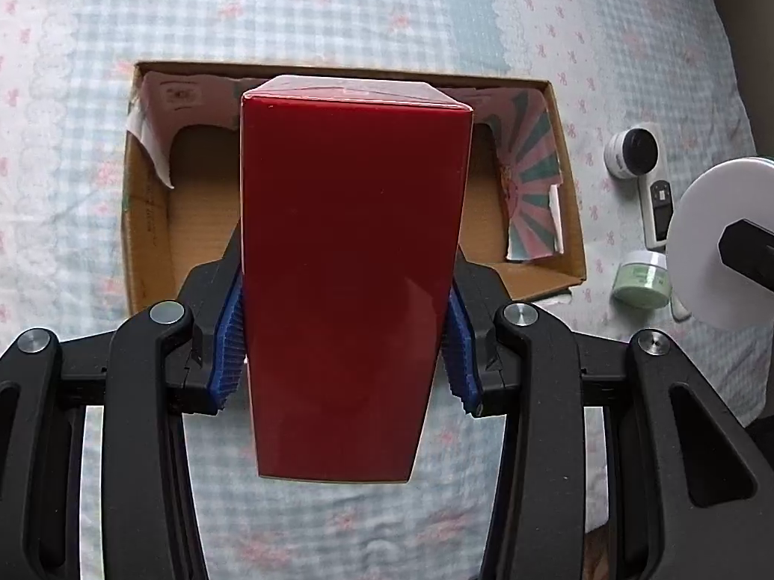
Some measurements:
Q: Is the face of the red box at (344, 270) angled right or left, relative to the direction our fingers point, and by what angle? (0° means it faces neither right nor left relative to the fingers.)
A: 1° right.
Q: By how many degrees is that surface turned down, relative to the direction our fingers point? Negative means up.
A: -7
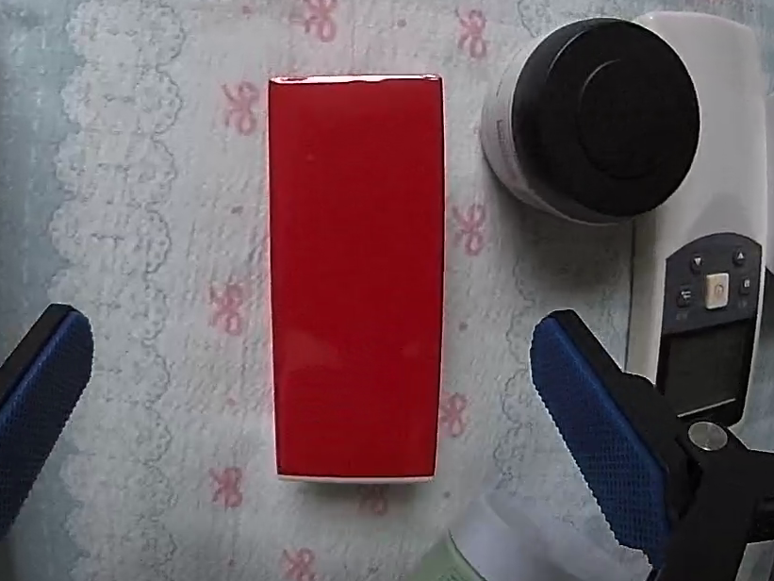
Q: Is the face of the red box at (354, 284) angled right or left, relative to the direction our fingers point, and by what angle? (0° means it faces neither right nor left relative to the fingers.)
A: 6° left.
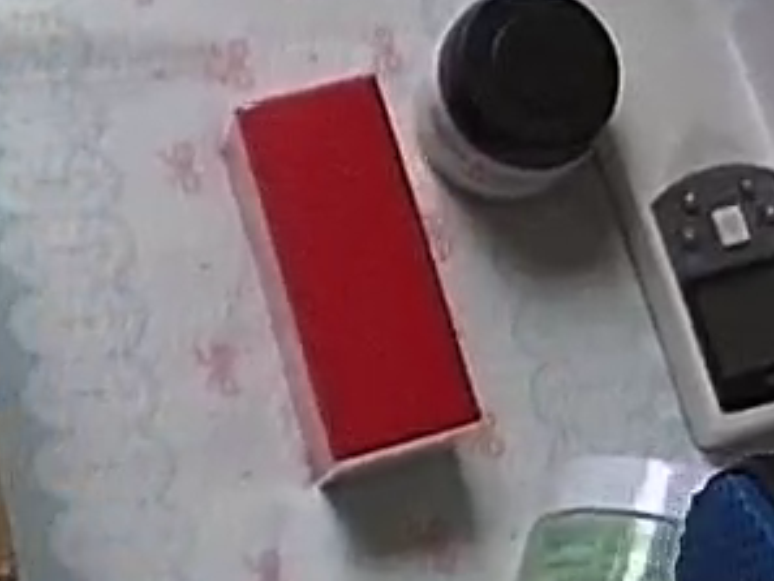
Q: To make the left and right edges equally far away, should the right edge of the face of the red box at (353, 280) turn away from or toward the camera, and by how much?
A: Turn it 7° toward the camera.
